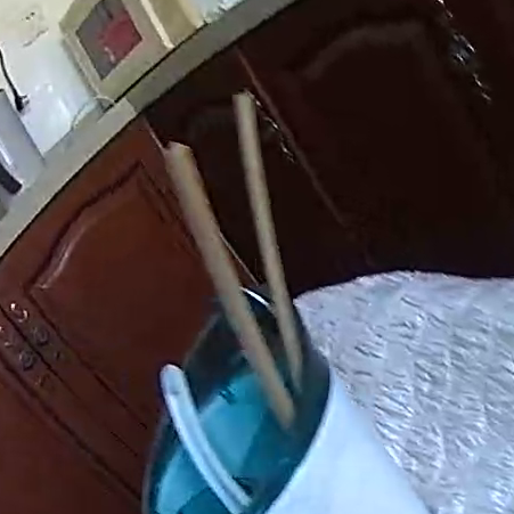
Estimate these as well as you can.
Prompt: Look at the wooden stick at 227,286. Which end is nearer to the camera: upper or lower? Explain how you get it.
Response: Ends: upper 174,142; lower 293,425
Axis, lower to upper (right, down, forward): [-0.34, -0.79, -0.51]
Result: Upper.

